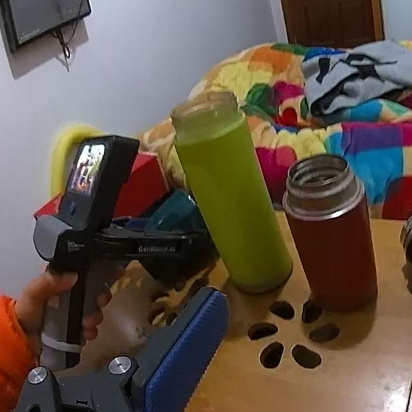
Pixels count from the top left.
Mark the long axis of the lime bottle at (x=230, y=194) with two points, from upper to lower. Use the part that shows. (x=197, y=95) and (x=272, y=291)
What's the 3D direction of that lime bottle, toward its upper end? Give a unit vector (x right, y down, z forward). x=-0.37, y=-0.80, z=-0.48
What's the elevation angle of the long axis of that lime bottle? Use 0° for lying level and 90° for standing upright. 88°.
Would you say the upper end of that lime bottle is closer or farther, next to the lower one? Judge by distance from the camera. Closer.
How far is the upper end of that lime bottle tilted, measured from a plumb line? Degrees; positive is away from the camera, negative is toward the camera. 2
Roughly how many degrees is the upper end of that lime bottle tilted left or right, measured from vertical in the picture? Left by 21°.
